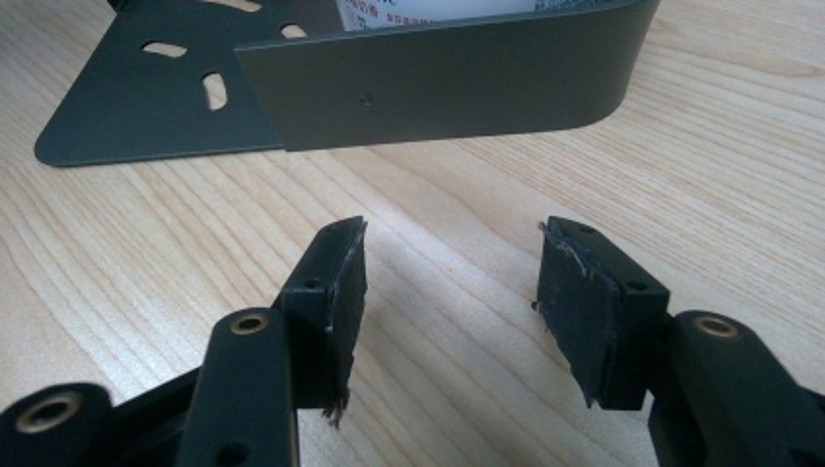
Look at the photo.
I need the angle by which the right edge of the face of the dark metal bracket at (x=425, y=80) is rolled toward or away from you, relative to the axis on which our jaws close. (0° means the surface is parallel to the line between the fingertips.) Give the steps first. Normal (right, down, forward): (0.02, 0.86, -0.51)
Line between the fingertips: (1.00, 0.01, 0.01)
Result: 1° away
